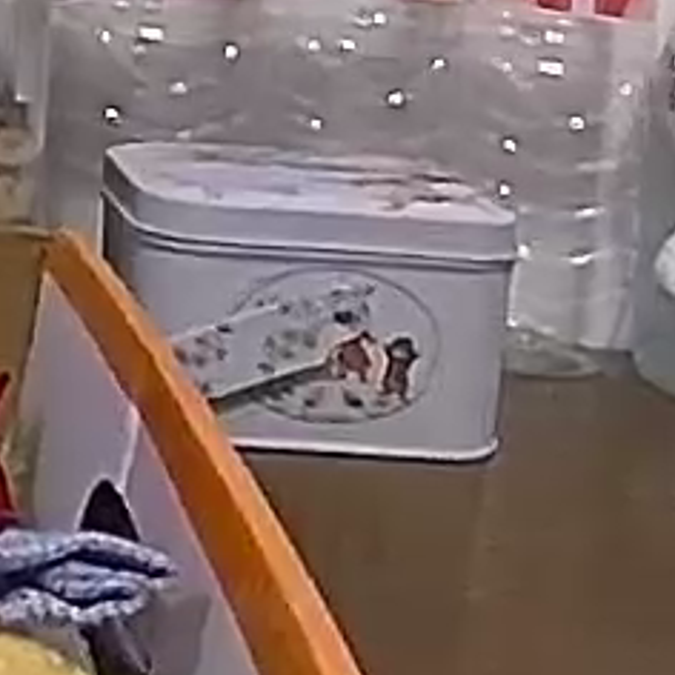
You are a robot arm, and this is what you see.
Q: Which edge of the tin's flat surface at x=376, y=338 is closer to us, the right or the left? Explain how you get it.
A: Normal (right, down, forward): x=0.29, y=0.22, z=-0.93
Result: Left.
